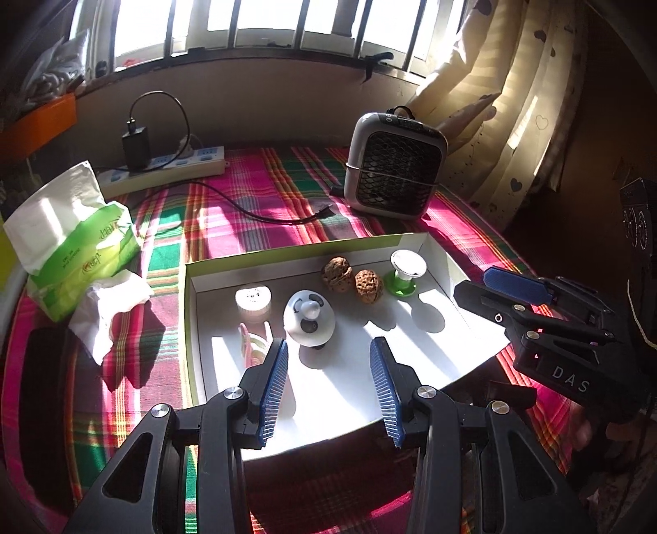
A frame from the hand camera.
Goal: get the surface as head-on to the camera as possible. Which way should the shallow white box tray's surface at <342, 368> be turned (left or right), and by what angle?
turn it left by 13 degrees

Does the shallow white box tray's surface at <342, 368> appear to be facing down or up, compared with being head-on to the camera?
up

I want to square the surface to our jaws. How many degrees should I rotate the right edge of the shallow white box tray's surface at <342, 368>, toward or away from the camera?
turn it toward the camera by 8 degrees

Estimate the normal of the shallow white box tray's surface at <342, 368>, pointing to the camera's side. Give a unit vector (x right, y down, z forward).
[0.16, -0.70, -0.70]

